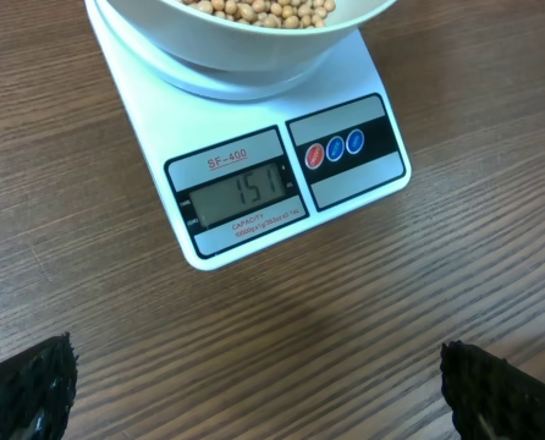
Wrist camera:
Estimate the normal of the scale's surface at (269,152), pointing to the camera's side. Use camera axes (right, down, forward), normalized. [0.32, -0.04, -0.95]
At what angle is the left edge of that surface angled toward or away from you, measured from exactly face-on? Toward by 18°.
